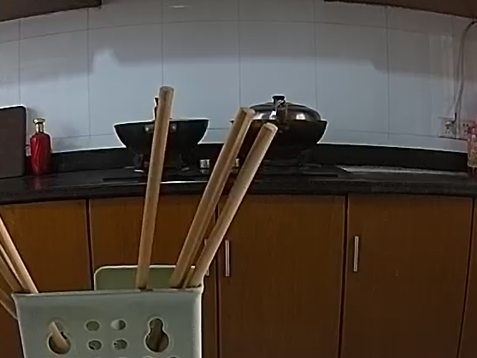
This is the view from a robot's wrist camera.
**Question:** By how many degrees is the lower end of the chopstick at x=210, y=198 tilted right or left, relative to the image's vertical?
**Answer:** Left by 22°.

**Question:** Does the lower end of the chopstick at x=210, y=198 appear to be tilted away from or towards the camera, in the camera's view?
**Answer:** Away.

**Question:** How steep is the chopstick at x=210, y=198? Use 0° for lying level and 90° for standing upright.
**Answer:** 62°.

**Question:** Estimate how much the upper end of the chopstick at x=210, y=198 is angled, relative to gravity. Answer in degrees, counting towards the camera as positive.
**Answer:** 20

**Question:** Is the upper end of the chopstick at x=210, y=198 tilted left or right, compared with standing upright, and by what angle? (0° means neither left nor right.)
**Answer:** Right by 21°.

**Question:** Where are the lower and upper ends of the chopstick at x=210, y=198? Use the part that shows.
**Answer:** x=174, y=288 and x=247, y=108

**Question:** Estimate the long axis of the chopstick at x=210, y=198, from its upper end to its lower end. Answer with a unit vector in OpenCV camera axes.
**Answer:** (-0.36, 0.86, 0.37)

